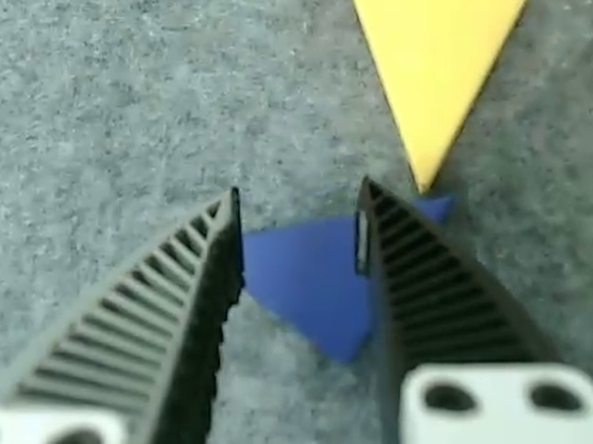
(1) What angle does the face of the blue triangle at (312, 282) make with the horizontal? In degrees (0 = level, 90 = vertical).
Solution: 3°.
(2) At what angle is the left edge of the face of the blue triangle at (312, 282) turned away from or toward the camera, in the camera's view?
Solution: 6° away from the camera.
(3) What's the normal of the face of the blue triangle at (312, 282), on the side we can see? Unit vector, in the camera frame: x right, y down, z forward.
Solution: [-0.13, -0.11, -0.98]
